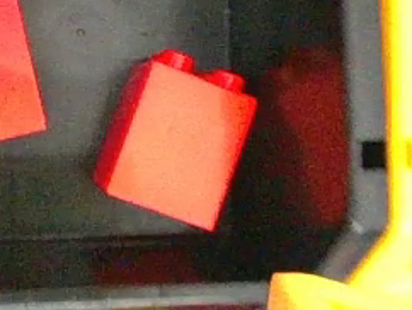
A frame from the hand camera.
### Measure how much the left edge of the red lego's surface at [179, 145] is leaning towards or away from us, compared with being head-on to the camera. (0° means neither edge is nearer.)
towards by 13 degrees

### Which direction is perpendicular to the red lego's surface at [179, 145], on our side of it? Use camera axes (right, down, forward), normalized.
x=0.26, y=0.07, z=-0.96

